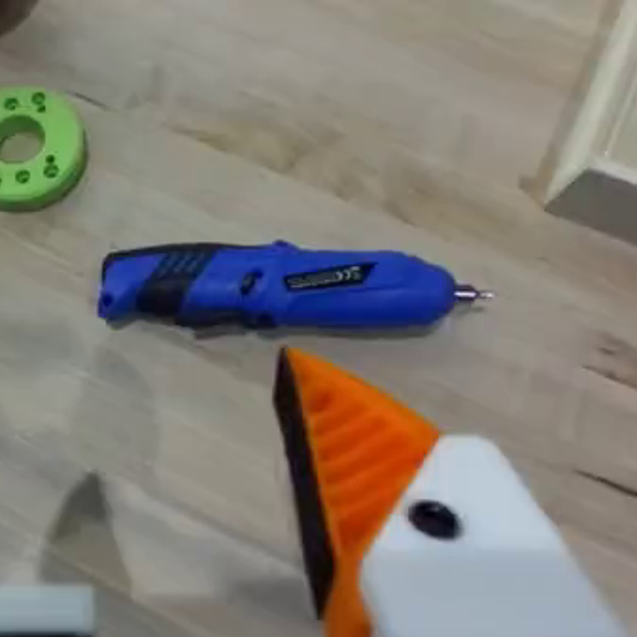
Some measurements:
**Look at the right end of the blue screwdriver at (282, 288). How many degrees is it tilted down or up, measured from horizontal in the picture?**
3 deg down.

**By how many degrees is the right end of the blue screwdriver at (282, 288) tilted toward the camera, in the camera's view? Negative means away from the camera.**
-6

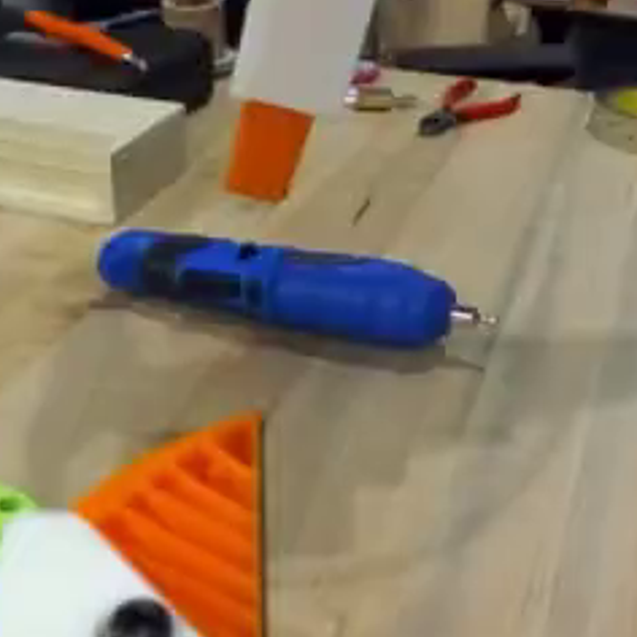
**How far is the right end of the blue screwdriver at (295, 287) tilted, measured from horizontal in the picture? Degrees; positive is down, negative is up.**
10

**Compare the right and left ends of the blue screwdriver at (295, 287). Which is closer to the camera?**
Right.

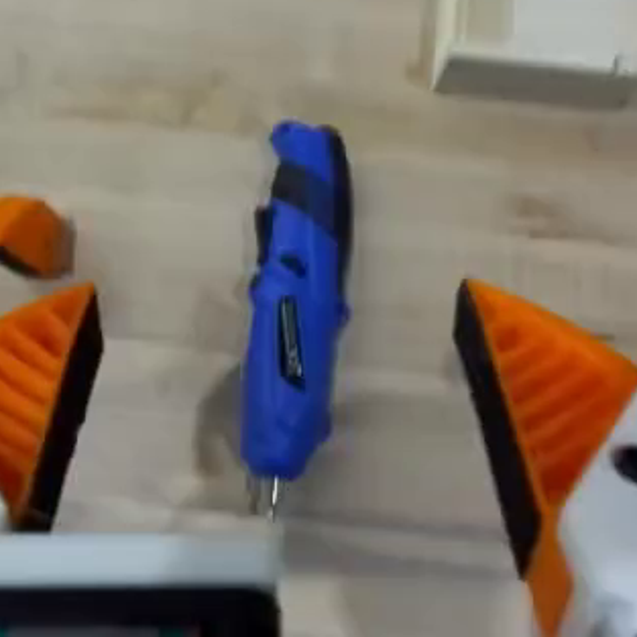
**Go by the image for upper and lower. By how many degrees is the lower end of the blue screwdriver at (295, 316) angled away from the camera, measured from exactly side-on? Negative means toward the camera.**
-13

